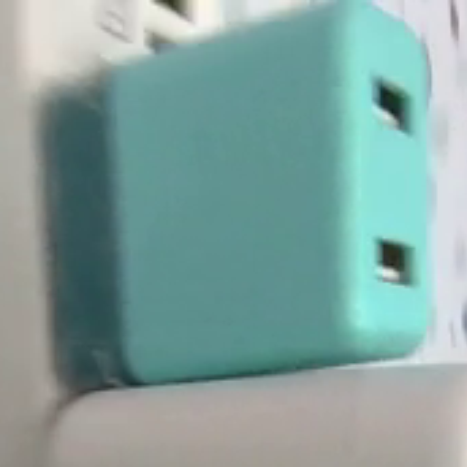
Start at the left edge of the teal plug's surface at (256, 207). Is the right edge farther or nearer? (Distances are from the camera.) Nearer.
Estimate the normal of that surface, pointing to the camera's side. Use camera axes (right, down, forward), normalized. x=-0.46, y=-0.08, z=-0.89
